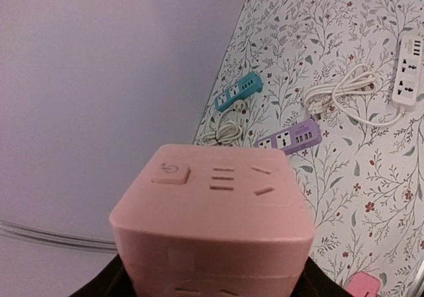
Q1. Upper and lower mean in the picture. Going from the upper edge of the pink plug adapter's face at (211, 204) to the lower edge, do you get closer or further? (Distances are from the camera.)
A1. Closer

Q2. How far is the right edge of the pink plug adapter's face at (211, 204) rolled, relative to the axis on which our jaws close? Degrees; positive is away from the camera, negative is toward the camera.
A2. 0

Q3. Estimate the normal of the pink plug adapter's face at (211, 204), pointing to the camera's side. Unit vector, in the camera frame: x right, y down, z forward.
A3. [0.01, -0.91, -0.41]

